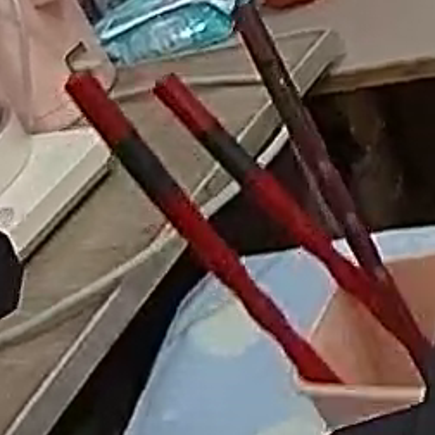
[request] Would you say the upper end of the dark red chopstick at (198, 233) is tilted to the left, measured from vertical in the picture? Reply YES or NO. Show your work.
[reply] Ends: upper (72, 72); lower (332, 389)
Result: YES
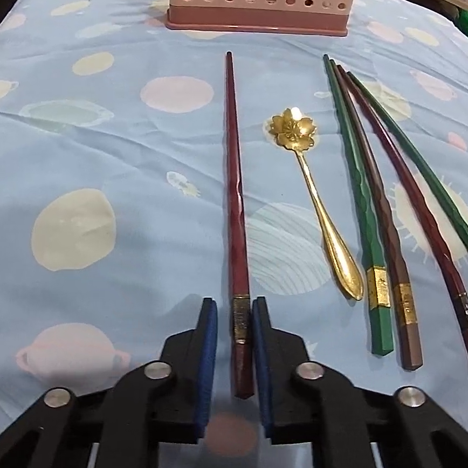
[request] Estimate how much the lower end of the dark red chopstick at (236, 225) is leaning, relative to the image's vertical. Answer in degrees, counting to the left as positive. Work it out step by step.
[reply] Ends: lower (244, 398); upper (228, 51)
Result: -3
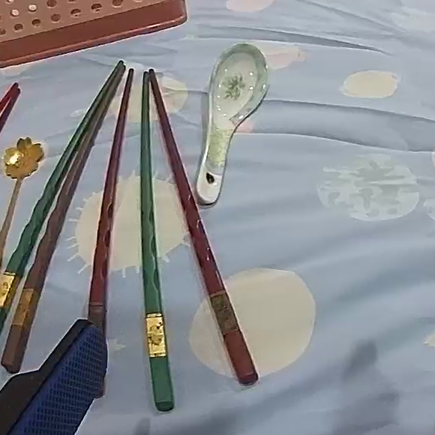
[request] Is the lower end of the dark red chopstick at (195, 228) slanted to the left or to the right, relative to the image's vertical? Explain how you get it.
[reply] Ends: lower (250, 384); upper (150, 69)
Result: right
